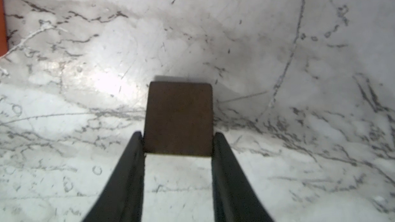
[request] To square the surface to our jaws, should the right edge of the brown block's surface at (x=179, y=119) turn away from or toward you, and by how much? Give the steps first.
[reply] Normal (right, down, forward): x=0.03, y=-0.11, z=-0.99
Line between the fingertips: x=1.00, y=-0.02, z=0.09
Result: turn it 3 deg away from me
